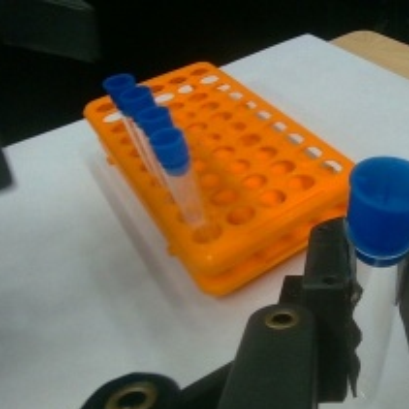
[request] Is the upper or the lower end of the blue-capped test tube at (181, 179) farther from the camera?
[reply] Lower.
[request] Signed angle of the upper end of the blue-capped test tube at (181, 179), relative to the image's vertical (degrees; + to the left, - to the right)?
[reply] 18
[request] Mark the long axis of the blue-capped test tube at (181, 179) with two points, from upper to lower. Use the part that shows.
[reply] (164, 129) and (197, 227)
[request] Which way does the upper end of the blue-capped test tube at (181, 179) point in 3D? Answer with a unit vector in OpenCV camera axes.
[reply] x=-0.19, y=-0.68, z=-0.71
